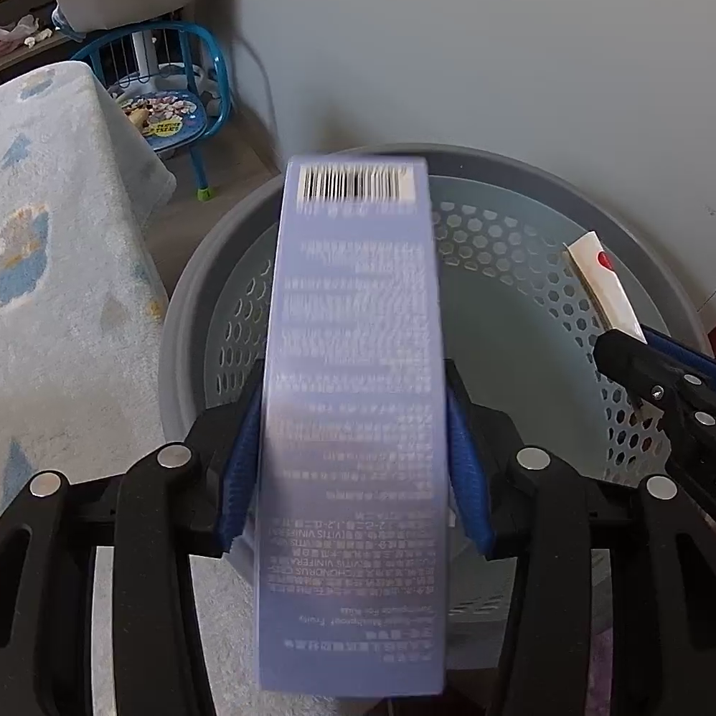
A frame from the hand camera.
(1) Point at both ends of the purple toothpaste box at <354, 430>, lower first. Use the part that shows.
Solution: <354, 697> and <354, 156>
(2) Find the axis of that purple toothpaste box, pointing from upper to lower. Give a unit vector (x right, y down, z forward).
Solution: x=0.00, y=0.95, z=-0.32
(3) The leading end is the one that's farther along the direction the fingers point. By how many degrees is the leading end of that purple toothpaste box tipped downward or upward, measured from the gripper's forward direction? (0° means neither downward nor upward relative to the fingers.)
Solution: 45 deg up
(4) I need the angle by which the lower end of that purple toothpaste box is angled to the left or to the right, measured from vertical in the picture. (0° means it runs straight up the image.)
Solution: 0 deg
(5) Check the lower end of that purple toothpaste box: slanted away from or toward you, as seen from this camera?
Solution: toward
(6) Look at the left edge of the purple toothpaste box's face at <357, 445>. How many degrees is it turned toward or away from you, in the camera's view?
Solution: 0 deg
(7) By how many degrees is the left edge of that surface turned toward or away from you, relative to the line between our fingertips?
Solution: 1 deg away
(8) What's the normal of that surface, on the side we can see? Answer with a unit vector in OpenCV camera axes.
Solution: x=0.01, y=-0.32, z=-0.95
